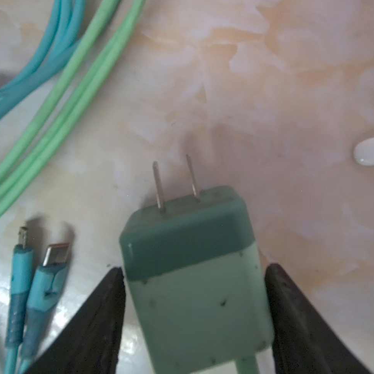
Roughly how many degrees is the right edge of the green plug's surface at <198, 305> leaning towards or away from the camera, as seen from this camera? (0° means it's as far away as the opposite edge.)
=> 6 deg away
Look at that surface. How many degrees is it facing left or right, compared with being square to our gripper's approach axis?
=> 4 deg right
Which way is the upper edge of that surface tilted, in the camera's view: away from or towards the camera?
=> Towards
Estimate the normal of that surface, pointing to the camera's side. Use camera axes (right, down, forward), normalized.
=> [0.05, 0.22, -0.97]
